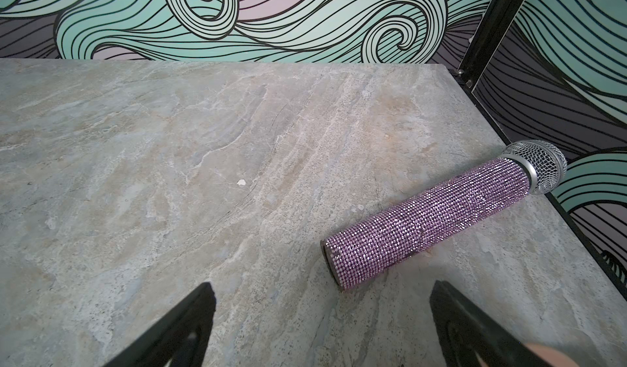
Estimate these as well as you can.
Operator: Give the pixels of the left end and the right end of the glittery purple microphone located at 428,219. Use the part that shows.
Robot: 329,268 and 562,152
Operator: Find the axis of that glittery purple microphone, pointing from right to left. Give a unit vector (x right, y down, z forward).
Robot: x=-0.92, y=0.33, z=-0.19
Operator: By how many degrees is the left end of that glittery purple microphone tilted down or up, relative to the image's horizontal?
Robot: Down by 26 degrees
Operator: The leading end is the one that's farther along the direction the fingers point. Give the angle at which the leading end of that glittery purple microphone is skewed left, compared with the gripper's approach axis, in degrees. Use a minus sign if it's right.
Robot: -69
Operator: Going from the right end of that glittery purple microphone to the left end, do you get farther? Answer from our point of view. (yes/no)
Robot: No
